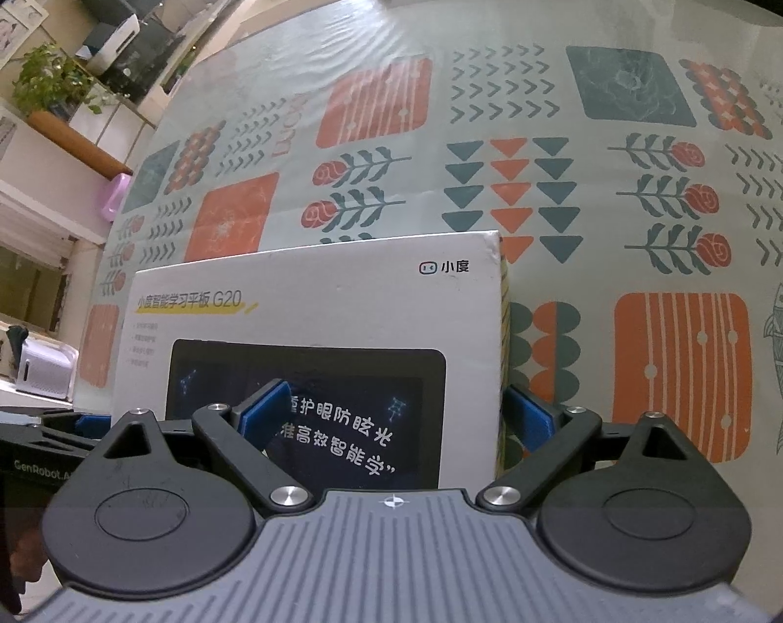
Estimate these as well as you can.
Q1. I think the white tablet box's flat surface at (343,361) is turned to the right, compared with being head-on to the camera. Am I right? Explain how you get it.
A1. Normal (right, down, forward): [-0.32, -0.23, -0.92]
Result: No.

